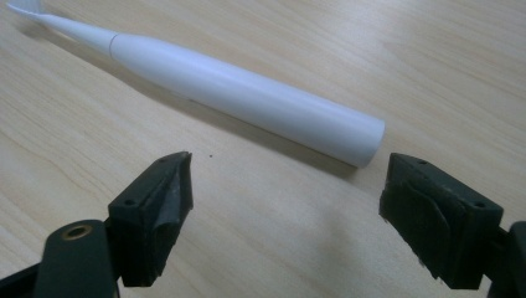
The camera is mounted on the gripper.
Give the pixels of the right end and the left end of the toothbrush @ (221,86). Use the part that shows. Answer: (378,148) and (8,2)
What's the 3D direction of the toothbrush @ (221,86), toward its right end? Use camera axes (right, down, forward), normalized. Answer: (0.91, 0.38, -0.13)
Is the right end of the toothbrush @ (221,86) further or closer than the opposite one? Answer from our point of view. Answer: Closer.
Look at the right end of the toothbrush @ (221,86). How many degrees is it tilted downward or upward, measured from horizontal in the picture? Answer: 22 degrees down.
